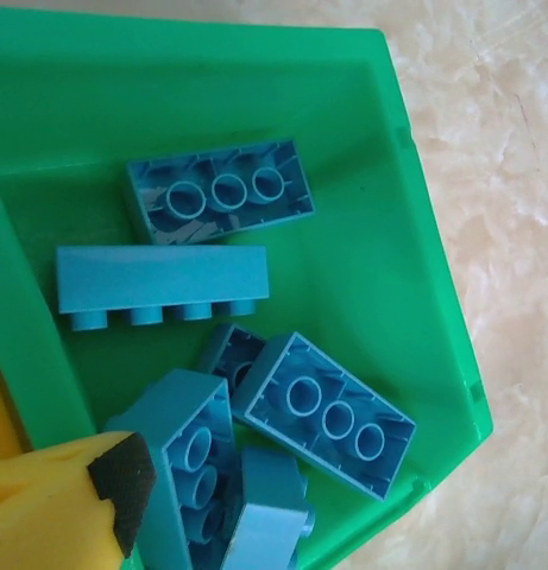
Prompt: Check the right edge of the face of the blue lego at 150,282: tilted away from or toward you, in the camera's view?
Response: away

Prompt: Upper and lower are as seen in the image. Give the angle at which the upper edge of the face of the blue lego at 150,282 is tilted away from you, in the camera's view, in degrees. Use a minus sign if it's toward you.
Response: 5

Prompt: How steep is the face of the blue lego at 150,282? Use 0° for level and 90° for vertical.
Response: 1°

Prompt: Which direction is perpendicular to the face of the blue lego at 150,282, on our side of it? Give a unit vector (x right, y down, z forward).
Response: [0.42, -0.08, -0.90]

